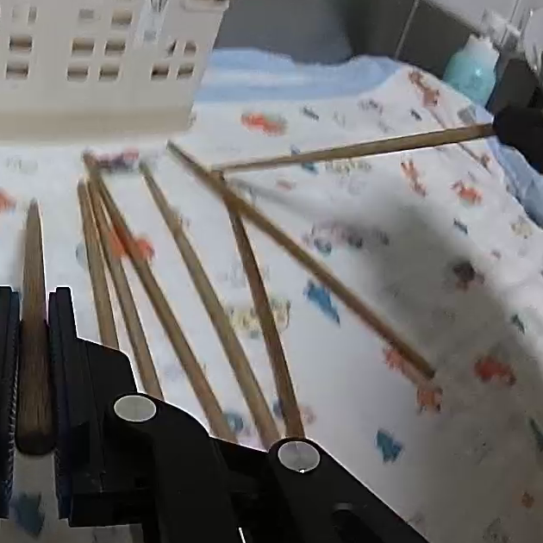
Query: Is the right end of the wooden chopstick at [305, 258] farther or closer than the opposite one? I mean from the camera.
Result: closer
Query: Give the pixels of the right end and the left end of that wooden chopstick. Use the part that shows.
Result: [434, 377] and [166, 144]
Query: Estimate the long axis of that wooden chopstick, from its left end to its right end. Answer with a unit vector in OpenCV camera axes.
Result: [0.74, 0.65, -0.17]
